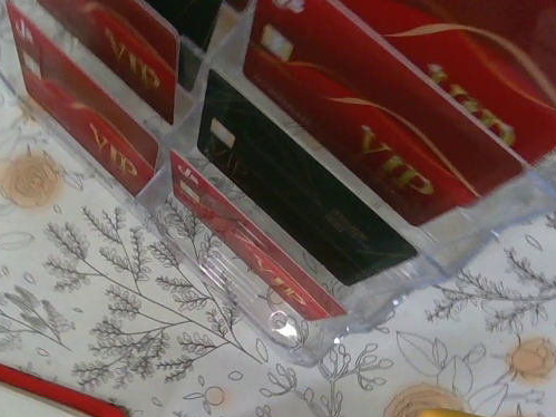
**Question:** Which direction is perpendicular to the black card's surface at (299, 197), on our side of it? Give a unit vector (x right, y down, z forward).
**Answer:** (-0.62, 0.64, -0.46)

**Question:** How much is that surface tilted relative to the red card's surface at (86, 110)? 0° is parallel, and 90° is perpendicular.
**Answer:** 7 degrees.

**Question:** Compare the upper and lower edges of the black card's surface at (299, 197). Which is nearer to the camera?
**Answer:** The upper edge.

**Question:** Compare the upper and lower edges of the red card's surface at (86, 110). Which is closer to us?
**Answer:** The upper edge.

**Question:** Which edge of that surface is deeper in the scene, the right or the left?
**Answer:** The left edge.

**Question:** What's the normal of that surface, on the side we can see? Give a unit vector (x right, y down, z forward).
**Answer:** (-0.59, 0.58, -0.56)

